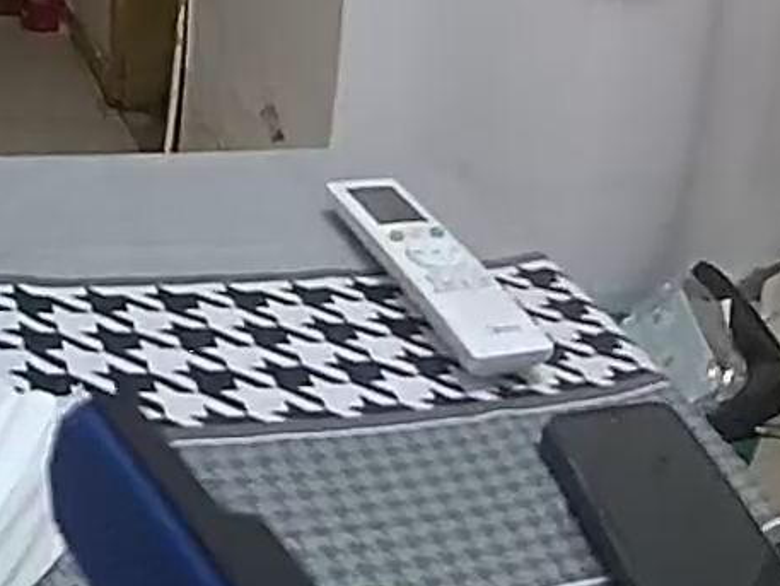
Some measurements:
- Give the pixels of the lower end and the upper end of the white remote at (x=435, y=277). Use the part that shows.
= (x=524, y=388) and (x=341, y=170)
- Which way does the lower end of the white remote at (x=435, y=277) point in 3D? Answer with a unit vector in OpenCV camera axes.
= [0.42, 0.49, -0.77]
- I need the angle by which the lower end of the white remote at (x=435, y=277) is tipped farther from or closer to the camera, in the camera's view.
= Closer by 50°.
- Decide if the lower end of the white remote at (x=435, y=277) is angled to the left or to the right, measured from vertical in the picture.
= Right.
